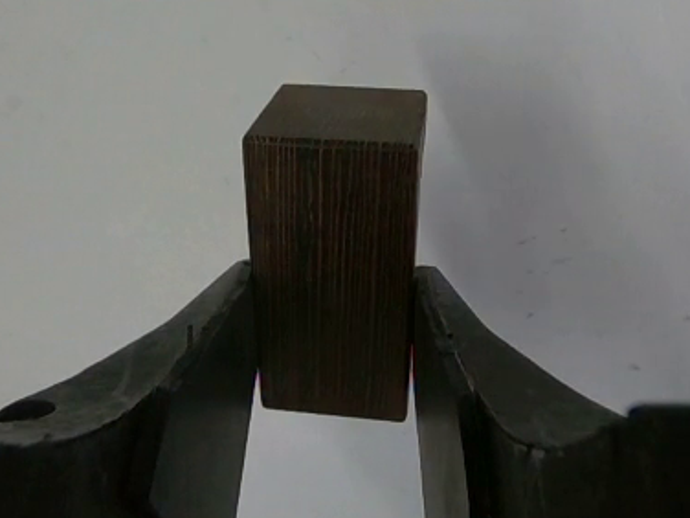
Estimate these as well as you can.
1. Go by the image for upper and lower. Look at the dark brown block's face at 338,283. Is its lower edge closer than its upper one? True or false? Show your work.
Normal (right, down, forward): (-0.15, 0.54, -0.83)
Result: false
